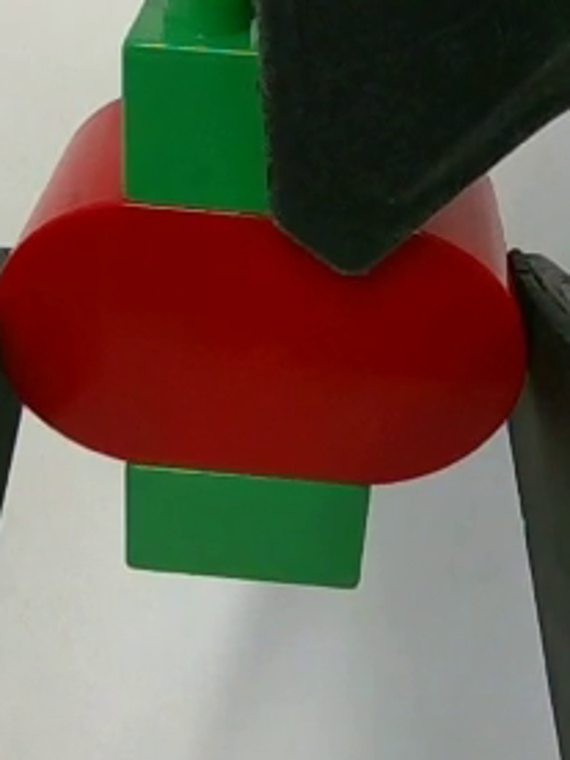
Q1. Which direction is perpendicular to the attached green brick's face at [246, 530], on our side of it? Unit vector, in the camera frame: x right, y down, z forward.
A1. x=-0.05, y=0.60, z=-0.80

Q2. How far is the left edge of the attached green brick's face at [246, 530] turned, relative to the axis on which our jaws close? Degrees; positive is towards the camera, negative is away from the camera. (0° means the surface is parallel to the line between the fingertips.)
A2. -2

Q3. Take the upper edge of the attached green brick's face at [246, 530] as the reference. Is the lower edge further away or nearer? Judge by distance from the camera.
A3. further away

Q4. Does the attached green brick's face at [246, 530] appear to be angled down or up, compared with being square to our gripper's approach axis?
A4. up

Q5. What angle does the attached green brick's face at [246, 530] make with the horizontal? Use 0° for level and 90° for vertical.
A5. 31°

